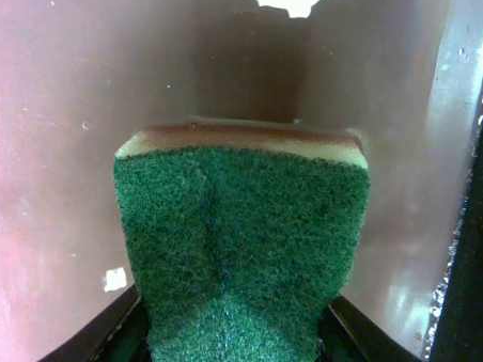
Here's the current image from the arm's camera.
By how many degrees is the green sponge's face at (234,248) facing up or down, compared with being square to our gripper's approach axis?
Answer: 8 degrees up.
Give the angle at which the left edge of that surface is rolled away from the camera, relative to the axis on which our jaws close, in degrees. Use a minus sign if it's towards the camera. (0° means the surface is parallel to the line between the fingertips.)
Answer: 4
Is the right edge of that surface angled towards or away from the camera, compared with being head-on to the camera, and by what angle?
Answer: 5 degrees towards.
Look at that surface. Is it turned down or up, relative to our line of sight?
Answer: Down.
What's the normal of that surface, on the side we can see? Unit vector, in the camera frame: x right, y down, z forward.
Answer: (-0.05, 0.33, -0.94)
